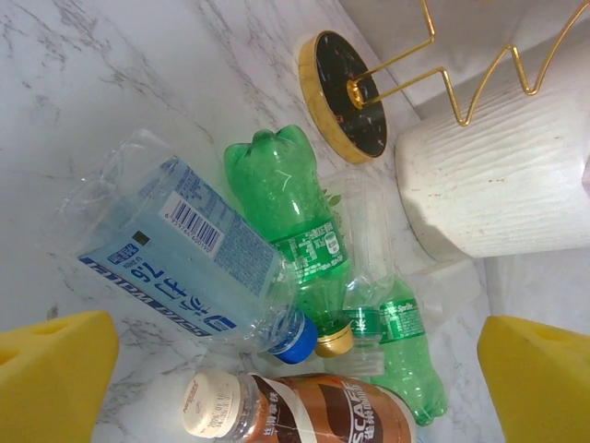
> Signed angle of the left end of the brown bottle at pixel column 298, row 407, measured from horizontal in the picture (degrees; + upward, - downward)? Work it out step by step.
Ends: left column 183, row 405; right column 413, row 409
Result: 1
